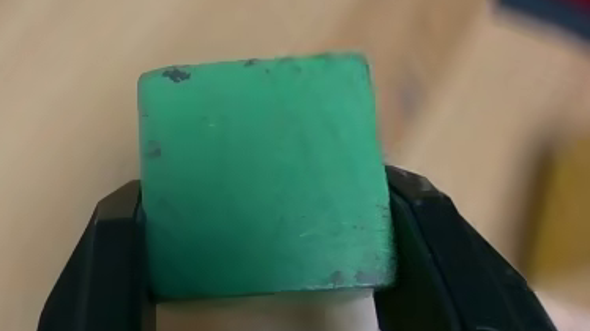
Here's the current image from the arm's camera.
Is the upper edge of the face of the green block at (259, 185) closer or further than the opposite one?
Further.
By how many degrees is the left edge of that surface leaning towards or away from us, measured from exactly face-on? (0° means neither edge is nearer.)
Towards by 2 deg.
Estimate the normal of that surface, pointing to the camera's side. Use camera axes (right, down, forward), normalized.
(0.09, -0.26, -0.96)
